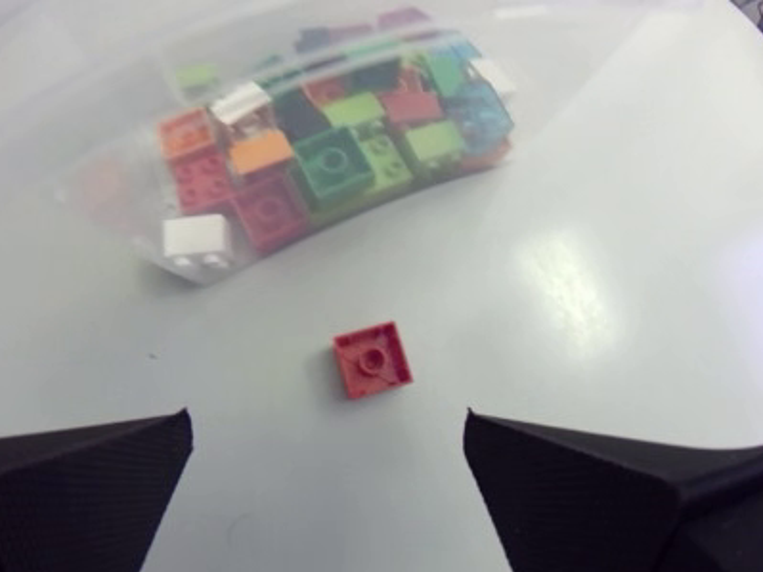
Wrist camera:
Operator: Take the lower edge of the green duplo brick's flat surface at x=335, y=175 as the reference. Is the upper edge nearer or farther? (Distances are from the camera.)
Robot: Nearer.
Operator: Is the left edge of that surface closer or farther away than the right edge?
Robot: Closer.
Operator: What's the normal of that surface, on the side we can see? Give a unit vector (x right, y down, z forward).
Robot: [0.41, 0.91, -0.11]
